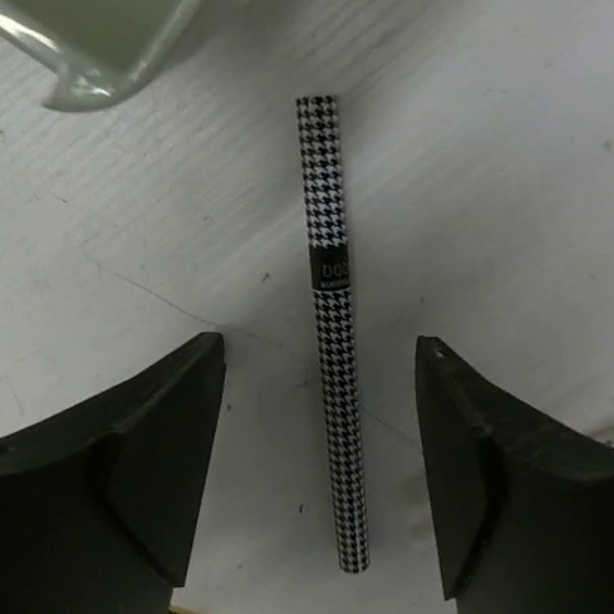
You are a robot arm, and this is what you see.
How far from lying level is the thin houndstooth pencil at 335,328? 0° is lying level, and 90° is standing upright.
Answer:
0°
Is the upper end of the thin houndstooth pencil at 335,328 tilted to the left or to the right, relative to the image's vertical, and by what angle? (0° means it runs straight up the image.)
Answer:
left by 5°
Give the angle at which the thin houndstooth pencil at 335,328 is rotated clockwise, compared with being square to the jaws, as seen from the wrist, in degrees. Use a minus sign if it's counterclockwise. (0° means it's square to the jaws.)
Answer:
-5
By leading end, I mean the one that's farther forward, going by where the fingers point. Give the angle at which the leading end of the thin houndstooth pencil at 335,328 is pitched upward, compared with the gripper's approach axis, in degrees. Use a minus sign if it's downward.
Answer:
54
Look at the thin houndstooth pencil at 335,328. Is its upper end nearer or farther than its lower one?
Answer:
nearer
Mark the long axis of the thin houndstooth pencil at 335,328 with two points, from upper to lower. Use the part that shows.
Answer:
316,96 and 355,573
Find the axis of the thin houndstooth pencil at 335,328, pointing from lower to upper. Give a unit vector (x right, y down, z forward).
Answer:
(-0.09, -0.95, -0.29)
